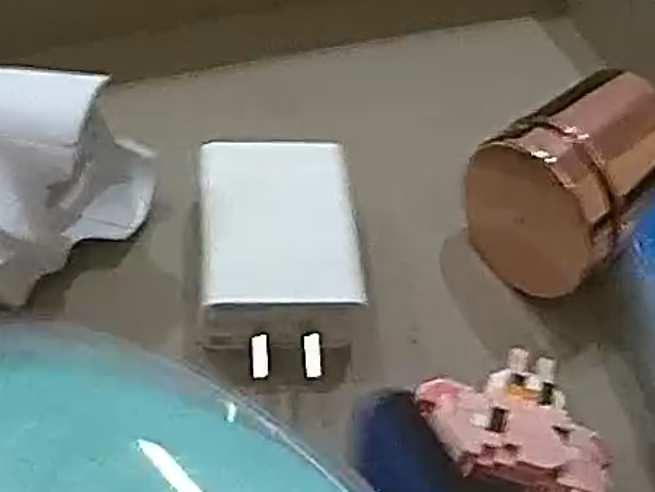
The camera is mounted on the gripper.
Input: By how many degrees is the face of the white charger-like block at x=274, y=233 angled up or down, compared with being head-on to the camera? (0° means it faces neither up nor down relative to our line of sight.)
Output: up by 35 degrees
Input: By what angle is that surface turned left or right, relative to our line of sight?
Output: right by 9 degrees
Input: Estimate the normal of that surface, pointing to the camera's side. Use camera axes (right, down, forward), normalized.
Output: [0.17, -0.56, -0.81]
